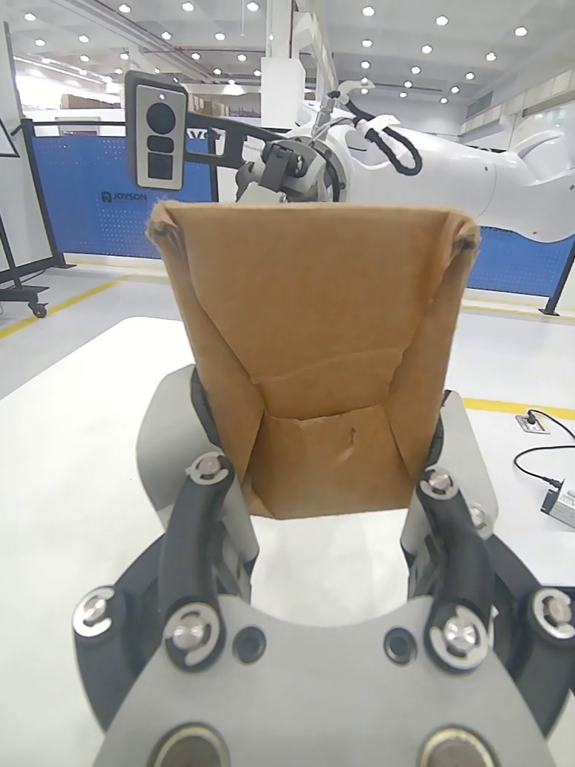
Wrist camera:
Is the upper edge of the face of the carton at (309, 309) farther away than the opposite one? no
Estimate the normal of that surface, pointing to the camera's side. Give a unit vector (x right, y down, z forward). (-0.02, 0.50, -0.87)
